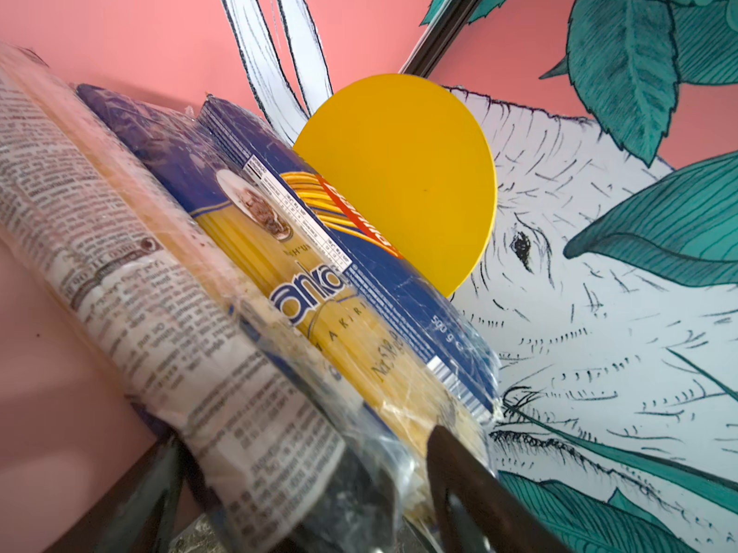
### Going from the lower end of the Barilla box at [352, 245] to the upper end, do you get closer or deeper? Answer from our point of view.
deeper

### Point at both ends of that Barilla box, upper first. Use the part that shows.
[209, 94] and [506, 408]

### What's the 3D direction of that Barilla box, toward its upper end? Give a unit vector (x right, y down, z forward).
[-0.70, -0.71, 0.08]

